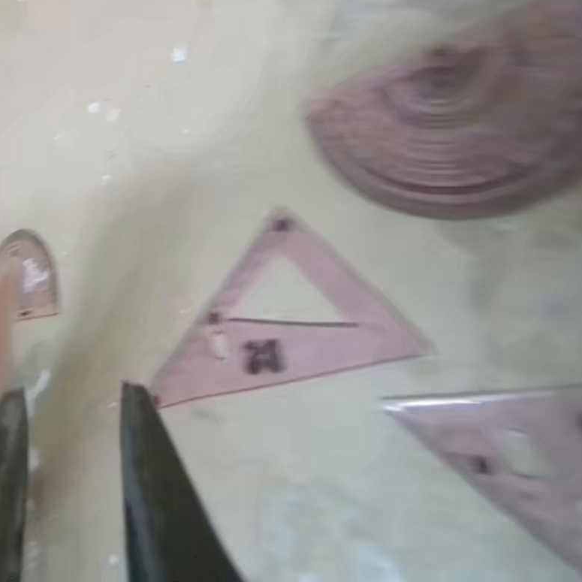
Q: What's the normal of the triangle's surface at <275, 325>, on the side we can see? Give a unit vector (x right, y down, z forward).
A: (-0.48, -0.05, -0.88)
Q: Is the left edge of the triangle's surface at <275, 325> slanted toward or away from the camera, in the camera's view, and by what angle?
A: 30 degrees away
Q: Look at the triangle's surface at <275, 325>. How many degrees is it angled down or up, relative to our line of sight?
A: 1 degree up
